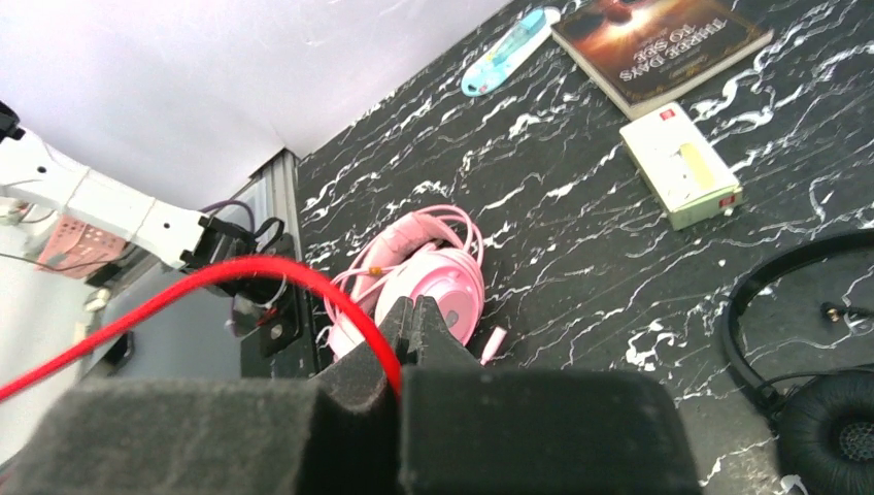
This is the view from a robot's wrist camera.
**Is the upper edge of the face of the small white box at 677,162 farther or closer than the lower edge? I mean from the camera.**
farther

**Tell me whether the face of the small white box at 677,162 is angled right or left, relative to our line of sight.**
left

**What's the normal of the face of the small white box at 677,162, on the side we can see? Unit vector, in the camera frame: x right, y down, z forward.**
[-0.53, -0.46, -0.71]

